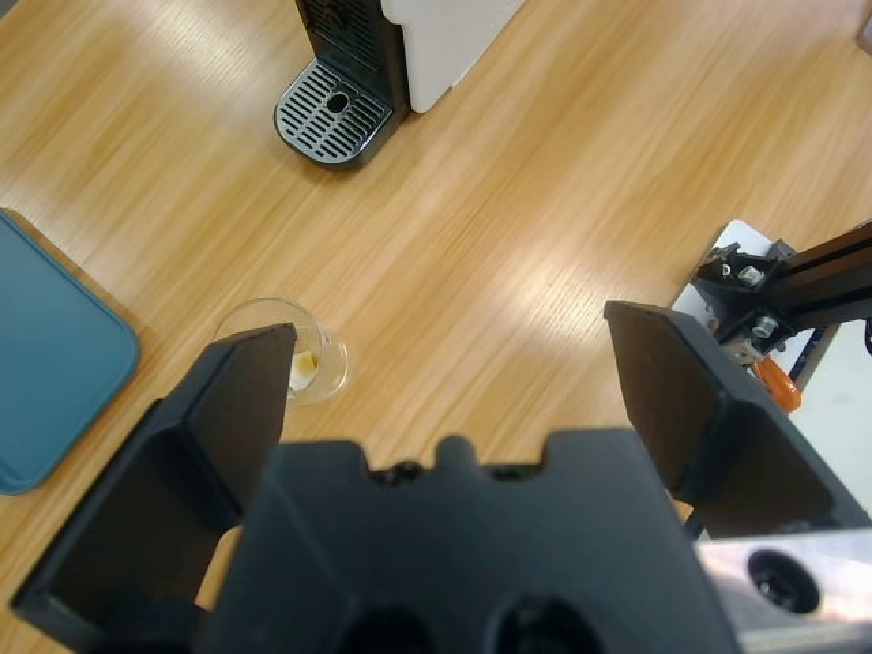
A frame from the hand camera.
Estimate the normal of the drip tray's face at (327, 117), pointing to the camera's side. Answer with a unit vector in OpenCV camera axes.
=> x=-0.01, y=-0.16, z=-0.99
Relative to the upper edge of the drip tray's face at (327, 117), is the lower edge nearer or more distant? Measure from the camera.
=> nearer
